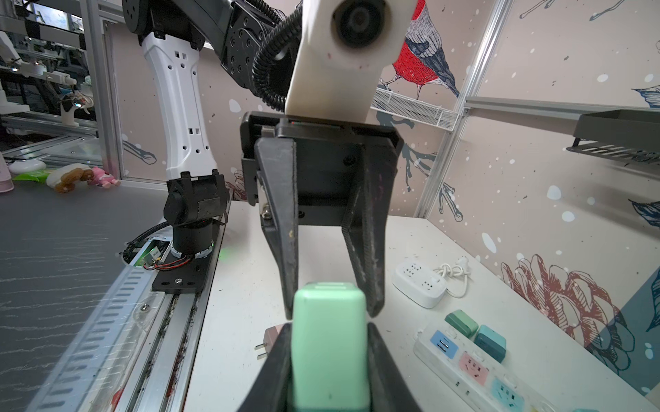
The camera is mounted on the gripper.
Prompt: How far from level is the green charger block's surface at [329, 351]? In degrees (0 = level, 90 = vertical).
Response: 52 degrees

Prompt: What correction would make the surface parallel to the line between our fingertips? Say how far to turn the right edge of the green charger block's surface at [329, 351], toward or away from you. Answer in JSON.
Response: {"turn": "none", "degrees": 0}

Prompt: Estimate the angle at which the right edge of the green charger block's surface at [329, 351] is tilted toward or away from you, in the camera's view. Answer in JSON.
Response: {"direction": "none", "degrees": 0}

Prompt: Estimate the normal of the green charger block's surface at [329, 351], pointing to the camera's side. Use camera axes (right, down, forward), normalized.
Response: x=0.01, y=-0.27, z=-0.96

